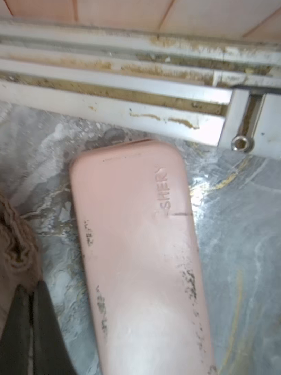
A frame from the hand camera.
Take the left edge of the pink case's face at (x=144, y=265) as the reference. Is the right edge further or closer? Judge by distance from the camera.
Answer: further
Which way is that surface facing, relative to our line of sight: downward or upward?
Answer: down
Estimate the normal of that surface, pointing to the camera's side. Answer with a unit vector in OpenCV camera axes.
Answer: x=0.21, y=0.14, z=-0.97
